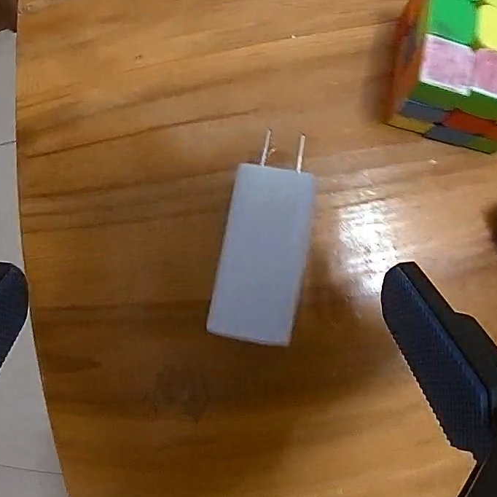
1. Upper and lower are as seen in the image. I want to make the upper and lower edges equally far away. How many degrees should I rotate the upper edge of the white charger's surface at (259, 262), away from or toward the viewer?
turn it 2 degrees away from the viewer
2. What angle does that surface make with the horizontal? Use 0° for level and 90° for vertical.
1 degree
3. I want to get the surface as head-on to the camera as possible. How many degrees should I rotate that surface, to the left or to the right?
turn it 1 degree to the right
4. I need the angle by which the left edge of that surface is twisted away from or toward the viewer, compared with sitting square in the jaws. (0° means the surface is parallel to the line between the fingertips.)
10 degrees away from the viewer
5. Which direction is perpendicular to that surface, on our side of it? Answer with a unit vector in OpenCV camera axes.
(-0.05, 0.01, -1.00)
